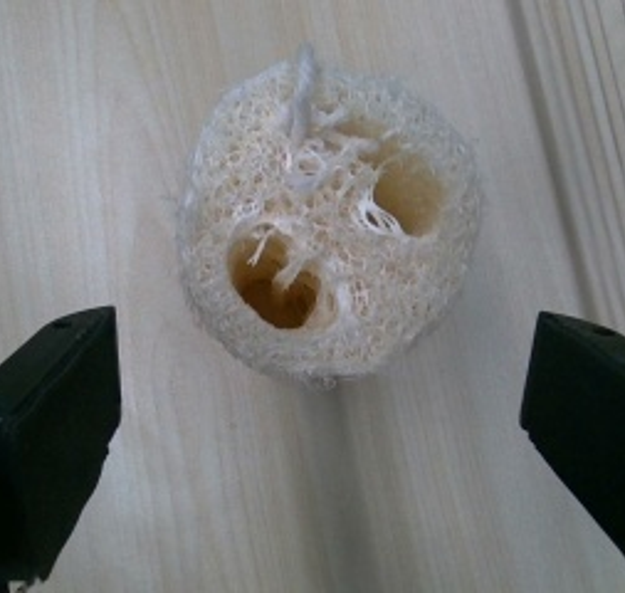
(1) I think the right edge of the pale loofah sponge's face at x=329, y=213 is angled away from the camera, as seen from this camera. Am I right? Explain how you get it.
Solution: Normal (right, down, forward): (0.13, 0.04, -0.99)
Result: yes
